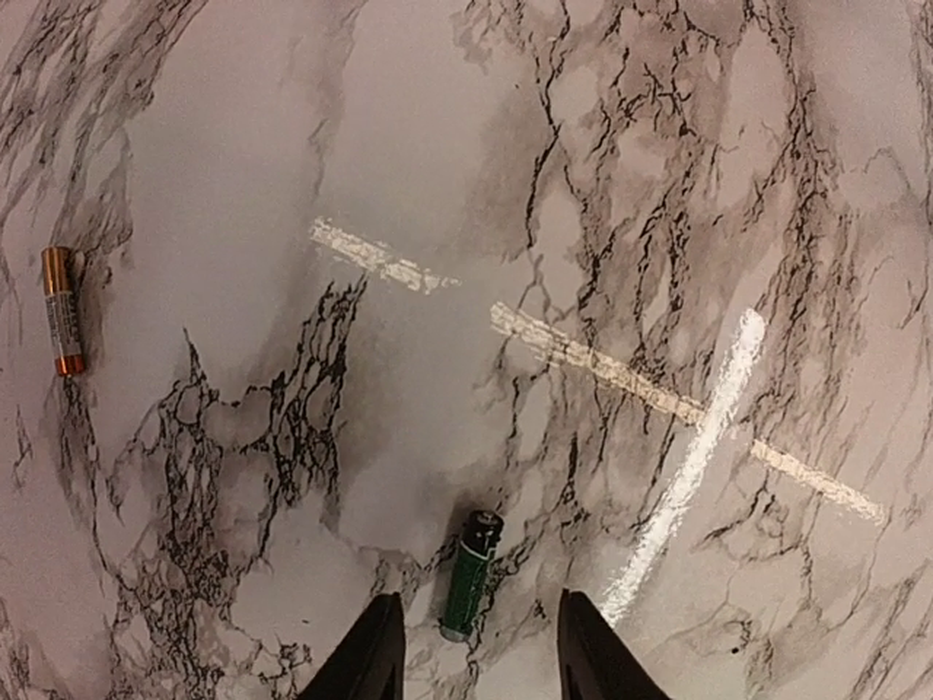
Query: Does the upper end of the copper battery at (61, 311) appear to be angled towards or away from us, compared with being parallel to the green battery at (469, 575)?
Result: Away.
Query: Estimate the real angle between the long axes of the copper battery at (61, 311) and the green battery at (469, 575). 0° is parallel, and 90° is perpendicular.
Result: 23°.
